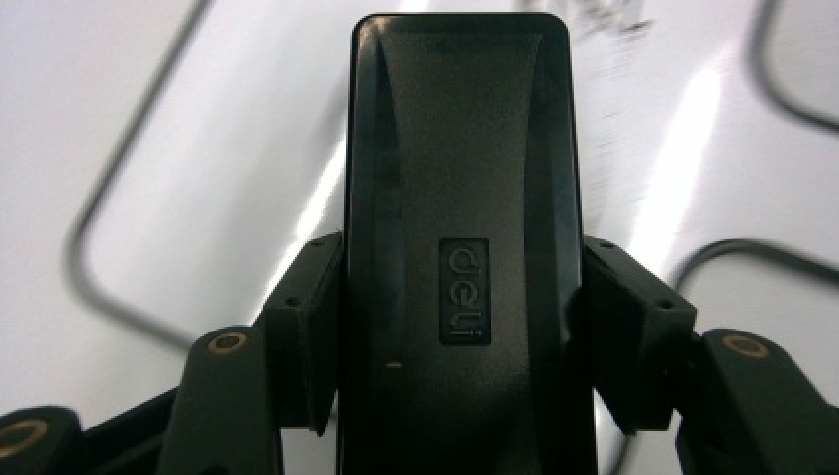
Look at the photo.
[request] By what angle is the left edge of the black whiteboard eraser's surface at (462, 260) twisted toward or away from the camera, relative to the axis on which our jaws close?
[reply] away by 2°
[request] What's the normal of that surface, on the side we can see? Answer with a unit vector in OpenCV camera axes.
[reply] x=-0.03, y=-0.15, z=-0.99
